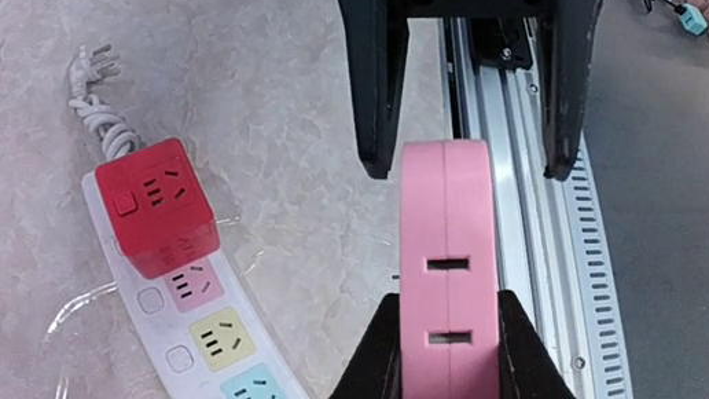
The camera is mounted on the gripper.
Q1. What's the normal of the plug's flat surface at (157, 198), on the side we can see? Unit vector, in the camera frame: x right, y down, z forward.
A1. x=0.20, y=-0.35, z=-0.92

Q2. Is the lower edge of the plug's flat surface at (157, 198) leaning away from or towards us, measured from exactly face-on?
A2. towards

